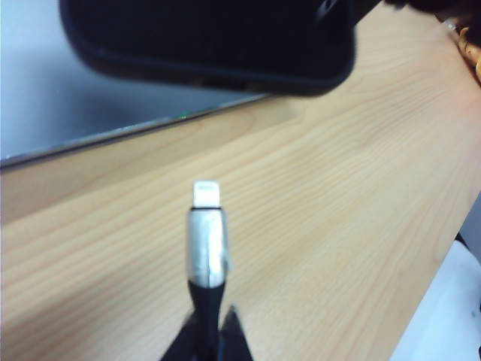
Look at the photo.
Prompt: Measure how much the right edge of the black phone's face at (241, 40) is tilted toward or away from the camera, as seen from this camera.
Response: away by 22 degrees

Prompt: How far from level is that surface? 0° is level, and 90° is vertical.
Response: 23 degrees

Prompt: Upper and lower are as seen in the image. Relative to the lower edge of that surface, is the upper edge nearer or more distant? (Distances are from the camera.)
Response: more distant

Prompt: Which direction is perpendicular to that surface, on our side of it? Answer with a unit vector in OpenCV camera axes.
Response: (0.33, -0.14, -0.93)

